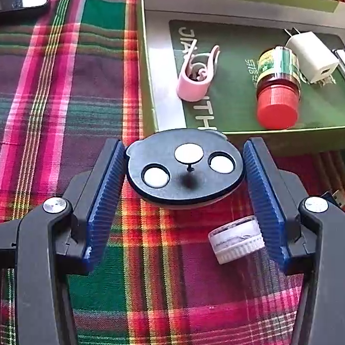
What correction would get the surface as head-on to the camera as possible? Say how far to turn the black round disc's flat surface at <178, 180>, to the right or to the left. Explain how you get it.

Normal (right, down, forward): (-0.05, -0.49, -0.87)
Result: Turn it 2 degrees right

